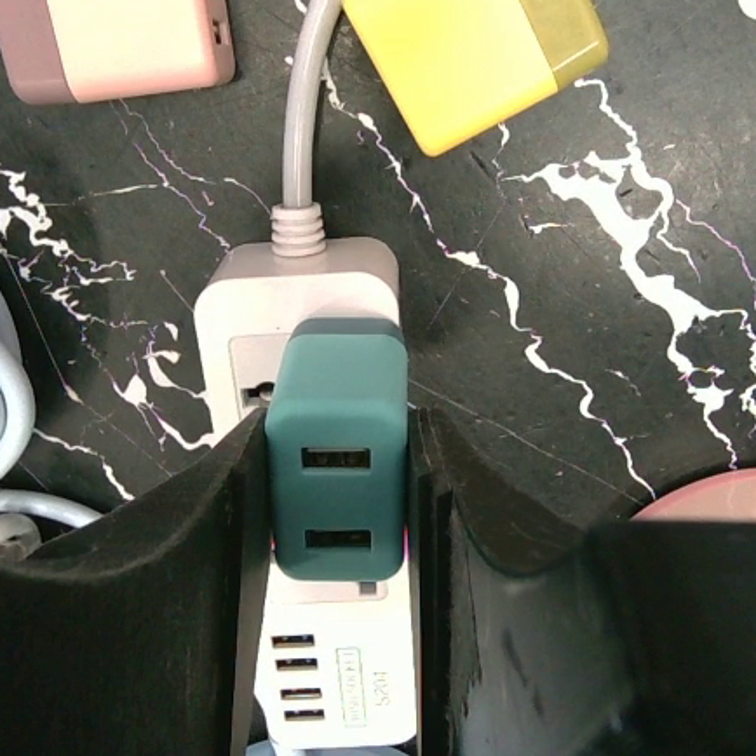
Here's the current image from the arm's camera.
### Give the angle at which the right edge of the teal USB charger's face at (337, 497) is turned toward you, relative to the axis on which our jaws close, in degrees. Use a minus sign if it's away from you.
3

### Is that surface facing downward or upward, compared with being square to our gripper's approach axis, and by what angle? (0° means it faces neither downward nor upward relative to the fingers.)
32 deg up

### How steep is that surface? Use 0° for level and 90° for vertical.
5 deg

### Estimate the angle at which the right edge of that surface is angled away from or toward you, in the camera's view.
5 deg toward

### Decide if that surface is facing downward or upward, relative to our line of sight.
down

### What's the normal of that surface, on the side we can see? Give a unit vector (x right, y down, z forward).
[-0.02, 0.36, -0.93]

